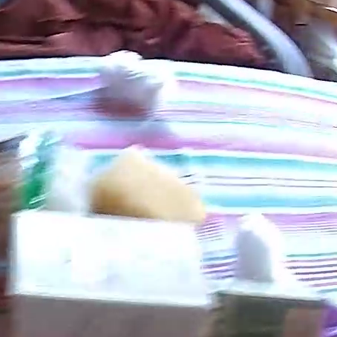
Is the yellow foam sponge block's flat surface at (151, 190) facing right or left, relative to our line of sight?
right
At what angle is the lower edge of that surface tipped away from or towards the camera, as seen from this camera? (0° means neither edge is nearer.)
towards by 49°
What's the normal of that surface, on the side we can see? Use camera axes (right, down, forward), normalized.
[0.33, -0.75, -0.57]
